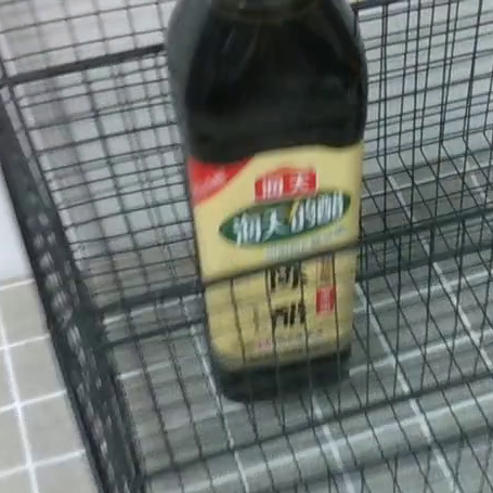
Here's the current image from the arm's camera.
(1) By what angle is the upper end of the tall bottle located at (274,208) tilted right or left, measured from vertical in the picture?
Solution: Left by 3 degrees.
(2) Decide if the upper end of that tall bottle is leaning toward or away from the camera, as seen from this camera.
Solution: Toward.
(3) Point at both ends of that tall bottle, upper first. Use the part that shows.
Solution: (263,0) and (284,399)
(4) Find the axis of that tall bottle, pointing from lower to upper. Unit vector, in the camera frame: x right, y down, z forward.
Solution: x=-0.05, y=-0.71, z=-0.71
